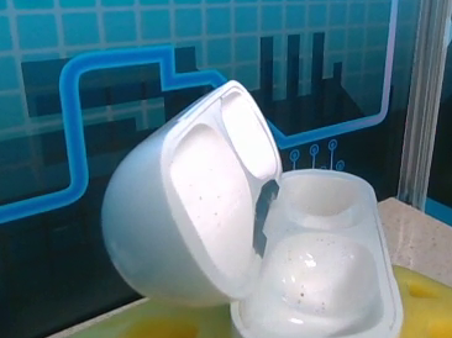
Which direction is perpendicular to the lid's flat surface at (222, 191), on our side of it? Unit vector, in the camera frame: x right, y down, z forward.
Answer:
[0.86, -0.40, -0.32]
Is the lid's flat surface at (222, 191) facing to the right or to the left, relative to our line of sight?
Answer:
To the right
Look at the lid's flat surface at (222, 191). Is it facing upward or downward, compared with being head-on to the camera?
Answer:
Upward
